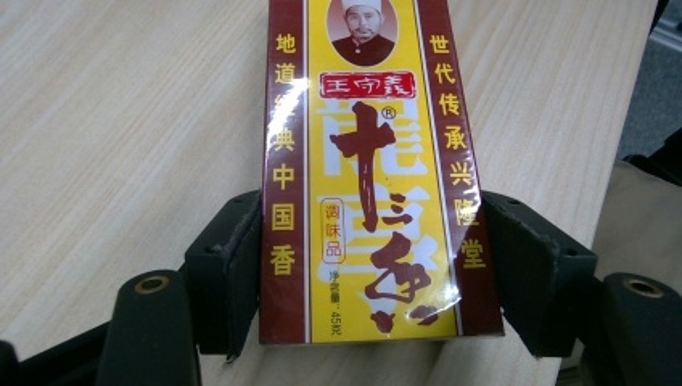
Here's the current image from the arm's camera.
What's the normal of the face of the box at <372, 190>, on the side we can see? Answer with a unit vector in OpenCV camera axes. (0.03, -0.30, -0.95)
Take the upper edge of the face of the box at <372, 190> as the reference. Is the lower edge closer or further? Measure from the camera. Closer.
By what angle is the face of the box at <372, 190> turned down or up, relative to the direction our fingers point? Up by 35 degrees.
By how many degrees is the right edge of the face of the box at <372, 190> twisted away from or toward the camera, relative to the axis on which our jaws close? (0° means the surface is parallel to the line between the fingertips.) Away by 1 degree.
